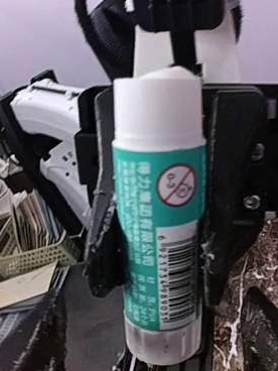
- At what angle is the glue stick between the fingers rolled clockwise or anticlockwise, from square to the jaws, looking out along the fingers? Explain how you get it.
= Ends: upper (157, 67); lower (162, 365)
Axis, lower to upper (right, down, forward): (-0.03, -0.96, -0.26)
Fingers: (0.04, -0.57, 0.82)
Result: Anticlockwise by 1°
